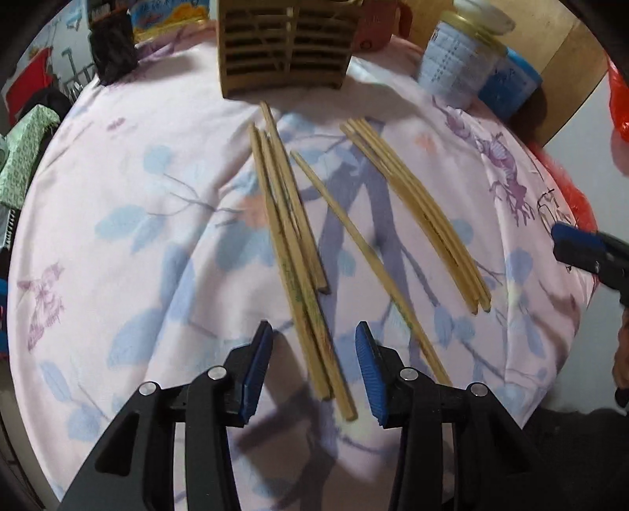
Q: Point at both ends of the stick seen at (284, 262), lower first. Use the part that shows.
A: (325, 399) and (251, 124)
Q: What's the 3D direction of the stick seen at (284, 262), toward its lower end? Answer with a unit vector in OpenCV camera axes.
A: (0.29, 0.89, -0.35)
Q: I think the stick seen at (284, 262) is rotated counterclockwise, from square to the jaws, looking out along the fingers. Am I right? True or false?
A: True.
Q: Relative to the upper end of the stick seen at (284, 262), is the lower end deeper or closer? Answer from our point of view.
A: Closer.
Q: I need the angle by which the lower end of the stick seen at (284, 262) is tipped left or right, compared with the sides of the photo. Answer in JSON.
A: {"direction": "right", "degrees": 15}
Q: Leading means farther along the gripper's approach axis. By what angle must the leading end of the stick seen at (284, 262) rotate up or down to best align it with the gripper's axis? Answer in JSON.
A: {"turn": "down", "degrees": 56}
